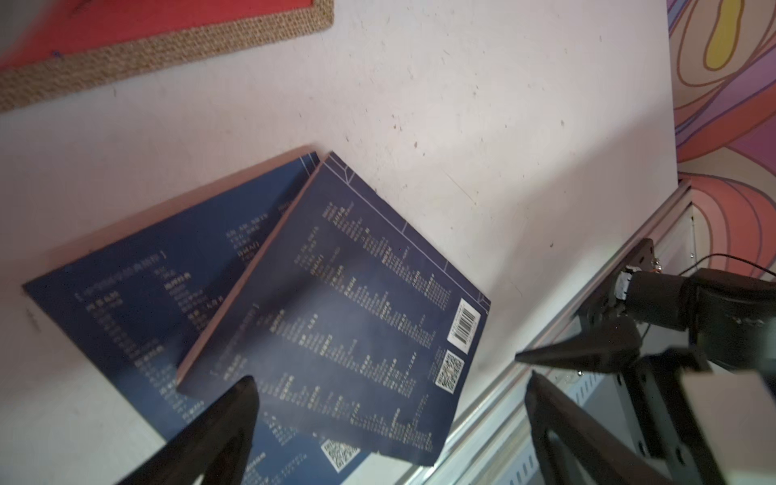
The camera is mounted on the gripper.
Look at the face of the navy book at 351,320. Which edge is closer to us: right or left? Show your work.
Normal (right, down, forward): x=0.55, y=0.06, z=-0.83
Result: left
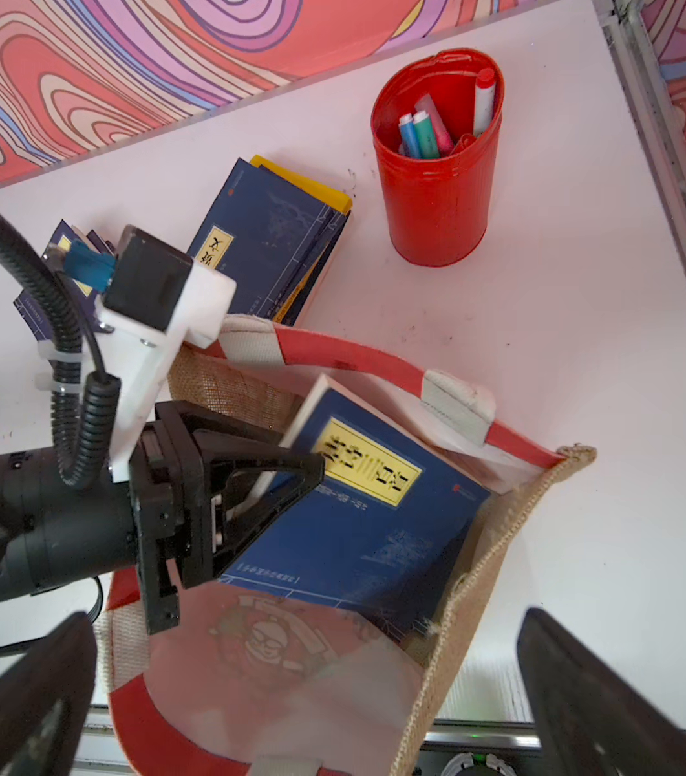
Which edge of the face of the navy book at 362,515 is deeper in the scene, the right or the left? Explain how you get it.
Normal (right, down, forward): x=0.34, y=0.51, z=-0.79
Result: right
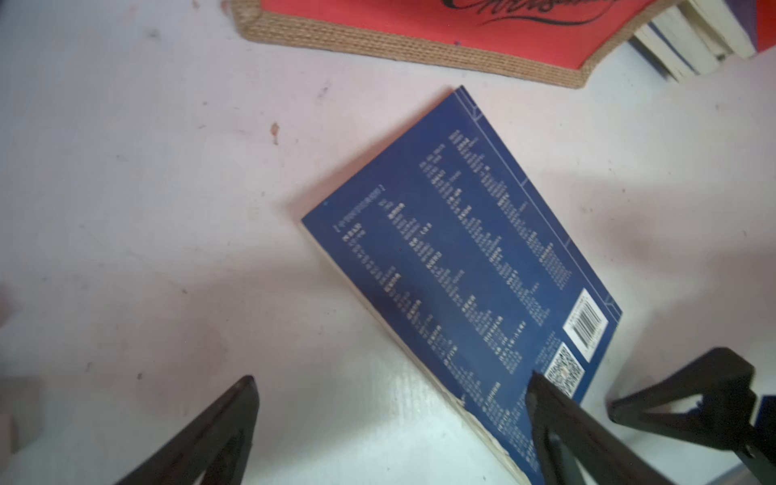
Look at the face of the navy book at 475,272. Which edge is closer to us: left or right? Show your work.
Normal (right, down, forward): x=0.36, y=-0.12, z=-0.92
Result: left
